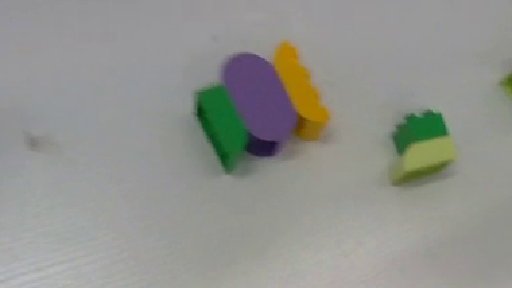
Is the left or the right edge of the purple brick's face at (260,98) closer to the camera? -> left
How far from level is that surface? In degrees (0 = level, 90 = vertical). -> 1°
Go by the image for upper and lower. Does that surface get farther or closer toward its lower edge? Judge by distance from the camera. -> closer
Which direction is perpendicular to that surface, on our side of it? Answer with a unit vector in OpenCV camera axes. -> x=0.16, y=-0.39, z=-0.91
